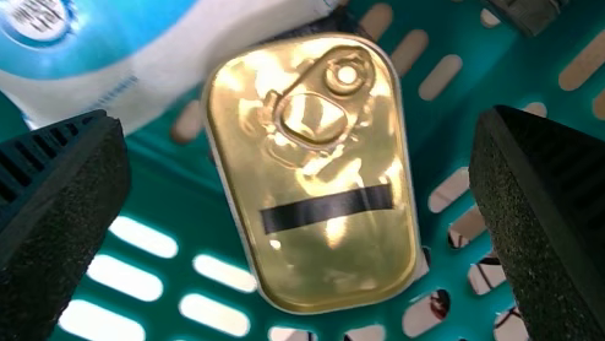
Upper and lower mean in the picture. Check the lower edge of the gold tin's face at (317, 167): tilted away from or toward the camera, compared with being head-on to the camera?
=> Away.
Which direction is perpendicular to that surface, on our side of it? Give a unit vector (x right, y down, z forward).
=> [0.04, 0.56, -0.83]
